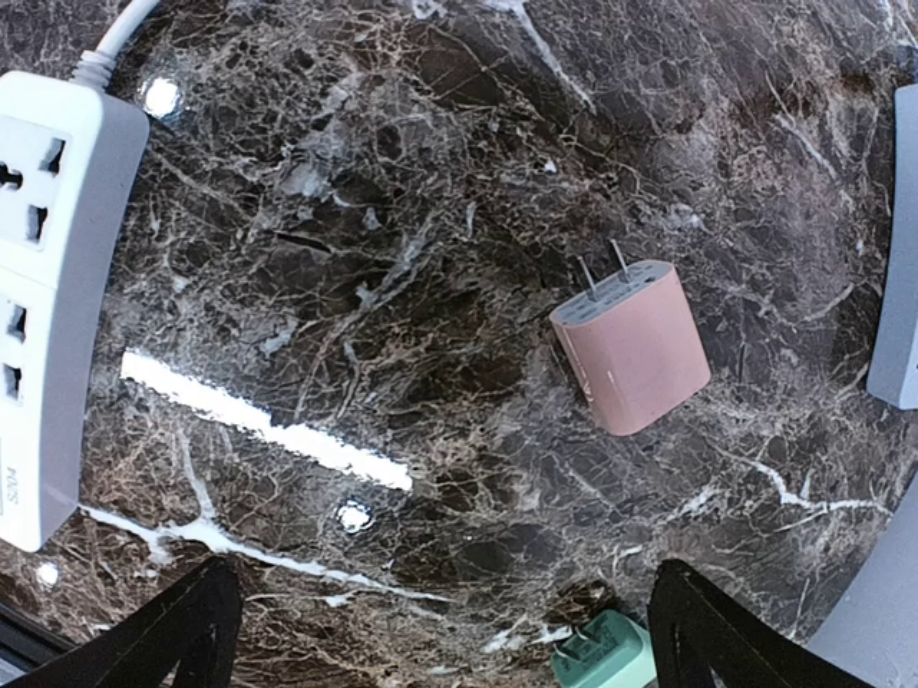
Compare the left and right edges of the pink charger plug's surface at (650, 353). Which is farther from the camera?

The right edge.

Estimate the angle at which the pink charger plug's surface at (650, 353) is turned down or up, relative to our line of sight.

16° down.

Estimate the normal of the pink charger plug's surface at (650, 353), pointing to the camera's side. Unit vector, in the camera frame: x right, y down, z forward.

x=0.18, y=0.22, z=-0.96

